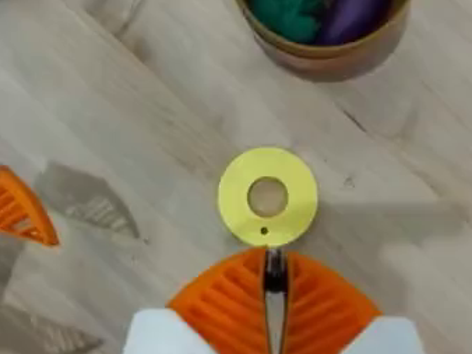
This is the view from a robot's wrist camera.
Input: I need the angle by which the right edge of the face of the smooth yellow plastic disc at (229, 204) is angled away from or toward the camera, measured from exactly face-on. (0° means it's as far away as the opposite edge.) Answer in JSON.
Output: {"direction": "toward", "degrees": 5}
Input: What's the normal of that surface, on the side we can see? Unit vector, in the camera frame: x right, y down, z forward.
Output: [-0.08, -0.04, -1.00]
